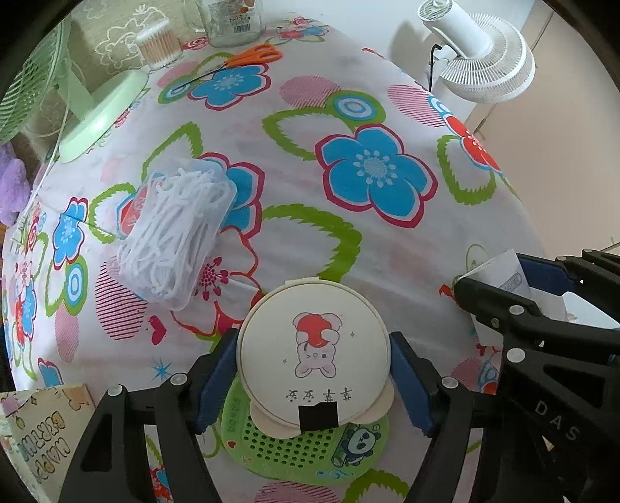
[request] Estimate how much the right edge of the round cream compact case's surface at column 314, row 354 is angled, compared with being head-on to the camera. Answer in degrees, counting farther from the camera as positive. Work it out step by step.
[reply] Normal (right, down, forward): [0.03, -0.45, -0.89]
Result: 2
